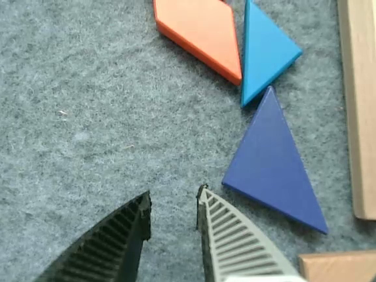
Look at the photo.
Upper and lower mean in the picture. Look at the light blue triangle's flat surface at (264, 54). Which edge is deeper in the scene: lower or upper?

upper

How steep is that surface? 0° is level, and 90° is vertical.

1°

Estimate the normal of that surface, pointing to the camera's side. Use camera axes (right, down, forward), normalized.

[-0.05, -0.13, -0.99]

